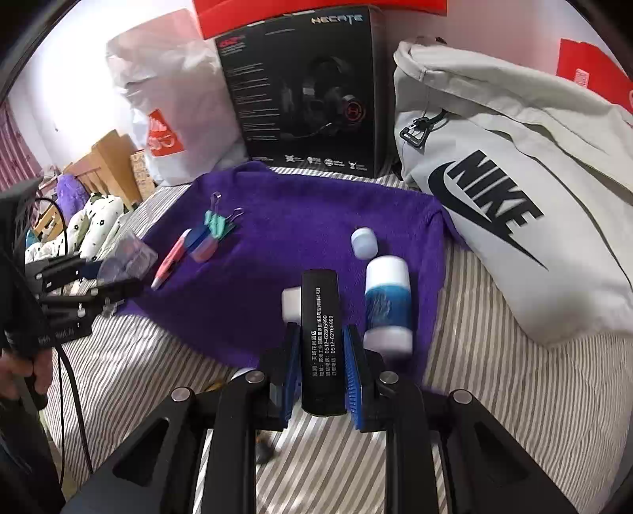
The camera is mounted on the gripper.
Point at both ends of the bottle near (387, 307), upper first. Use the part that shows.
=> (385, 255) and (387, 359)
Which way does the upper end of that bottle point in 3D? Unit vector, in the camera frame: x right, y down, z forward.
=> x=0.13, y=-0.79, z=0.60
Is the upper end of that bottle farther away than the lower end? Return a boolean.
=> true
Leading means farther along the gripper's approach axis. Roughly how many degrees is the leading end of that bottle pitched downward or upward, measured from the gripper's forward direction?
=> up by 40 degrees
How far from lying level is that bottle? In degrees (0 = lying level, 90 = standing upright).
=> 0 degrees
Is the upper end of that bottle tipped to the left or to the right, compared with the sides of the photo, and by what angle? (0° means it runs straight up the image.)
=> left by 1 degree
